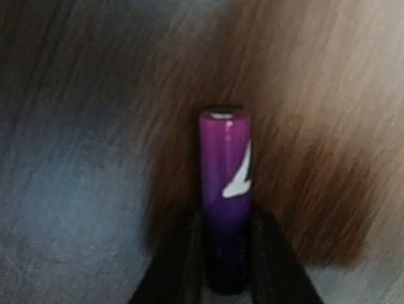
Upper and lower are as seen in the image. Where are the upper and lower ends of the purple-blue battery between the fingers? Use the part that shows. <226, 107> and <225, 293>
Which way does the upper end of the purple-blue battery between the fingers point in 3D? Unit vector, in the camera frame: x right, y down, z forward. x=-0.01, y=-0.92, z=-0.40
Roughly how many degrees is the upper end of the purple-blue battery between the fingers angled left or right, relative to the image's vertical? 0 degrees.
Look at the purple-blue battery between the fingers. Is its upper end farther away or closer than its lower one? Closer.
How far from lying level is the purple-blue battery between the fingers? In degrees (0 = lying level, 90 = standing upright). 4 degrees.
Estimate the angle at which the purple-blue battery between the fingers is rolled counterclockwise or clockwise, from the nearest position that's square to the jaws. 0 degrees.
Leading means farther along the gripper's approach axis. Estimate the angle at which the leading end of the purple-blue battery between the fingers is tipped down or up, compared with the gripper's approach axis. Up by 69 degrees.
